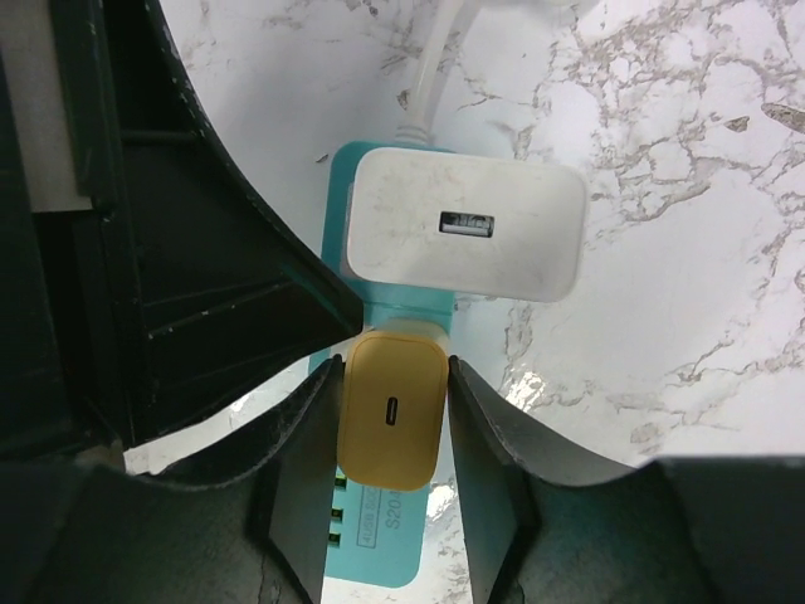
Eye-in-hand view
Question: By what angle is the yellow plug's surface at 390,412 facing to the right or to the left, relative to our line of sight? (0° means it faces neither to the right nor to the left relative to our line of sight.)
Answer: 6 degrees to the left

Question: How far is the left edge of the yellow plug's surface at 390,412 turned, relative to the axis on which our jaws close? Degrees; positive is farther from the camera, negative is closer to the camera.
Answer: 5

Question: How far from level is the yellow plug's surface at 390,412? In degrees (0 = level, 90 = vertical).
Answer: 1 degree

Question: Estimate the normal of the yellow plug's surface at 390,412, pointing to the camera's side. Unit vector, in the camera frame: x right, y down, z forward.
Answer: [-0.08, 0.05, -1.00]

